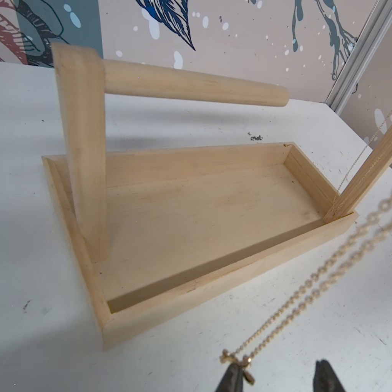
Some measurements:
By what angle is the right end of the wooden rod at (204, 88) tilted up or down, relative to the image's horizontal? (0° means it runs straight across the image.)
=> down by 7 degrees
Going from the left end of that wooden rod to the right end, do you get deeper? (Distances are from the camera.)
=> yes
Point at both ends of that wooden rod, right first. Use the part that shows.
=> (288, 98) and (103, 75)
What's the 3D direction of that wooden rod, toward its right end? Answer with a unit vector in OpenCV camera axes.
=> x=0.86, y=-0.18, z=0.47
